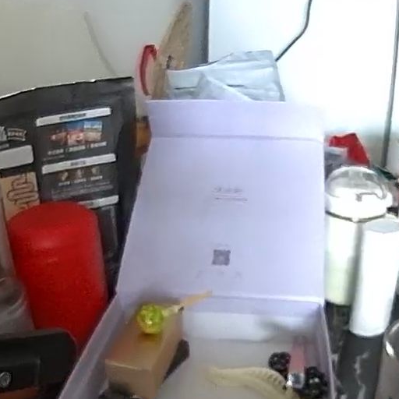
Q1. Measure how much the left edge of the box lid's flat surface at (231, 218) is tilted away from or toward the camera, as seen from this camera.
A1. 4 deg away

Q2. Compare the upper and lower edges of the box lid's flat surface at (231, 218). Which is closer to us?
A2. lower

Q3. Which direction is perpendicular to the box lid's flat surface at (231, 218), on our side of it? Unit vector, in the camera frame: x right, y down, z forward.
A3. [-0.12, -0.58, -0.81]

